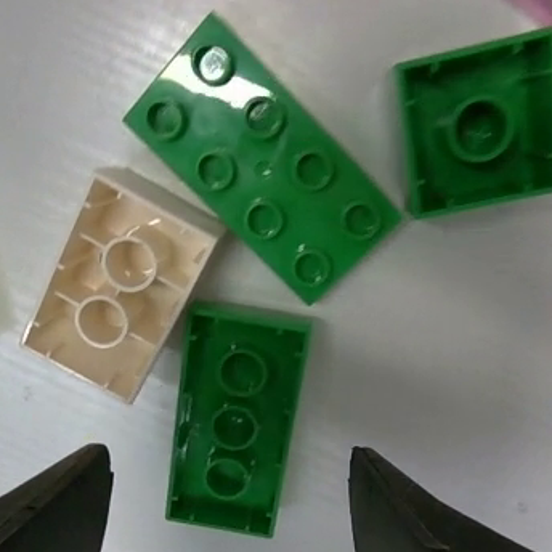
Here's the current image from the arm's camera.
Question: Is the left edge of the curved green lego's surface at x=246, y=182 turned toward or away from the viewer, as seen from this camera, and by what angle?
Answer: Away from the viewer by 4 deg

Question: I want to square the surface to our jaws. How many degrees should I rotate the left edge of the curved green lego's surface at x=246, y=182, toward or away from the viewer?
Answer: Turn it toward the viewer by 3 deg

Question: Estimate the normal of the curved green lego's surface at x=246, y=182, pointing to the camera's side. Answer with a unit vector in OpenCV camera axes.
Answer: (-0.03, 0.18, -0.98)

